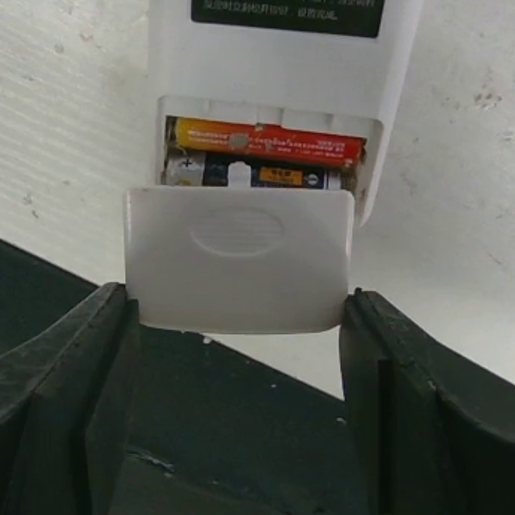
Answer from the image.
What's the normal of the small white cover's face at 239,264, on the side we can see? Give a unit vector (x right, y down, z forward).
(0.01, 0.35, -0.94)

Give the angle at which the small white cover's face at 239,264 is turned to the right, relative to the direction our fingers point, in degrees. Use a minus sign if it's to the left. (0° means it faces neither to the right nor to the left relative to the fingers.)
0

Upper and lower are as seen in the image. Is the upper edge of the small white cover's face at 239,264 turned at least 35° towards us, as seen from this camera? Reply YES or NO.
NO

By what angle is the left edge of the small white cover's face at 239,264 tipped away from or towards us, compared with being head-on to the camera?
1° away from us.

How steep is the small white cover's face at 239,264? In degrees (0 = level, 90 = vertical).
18°.

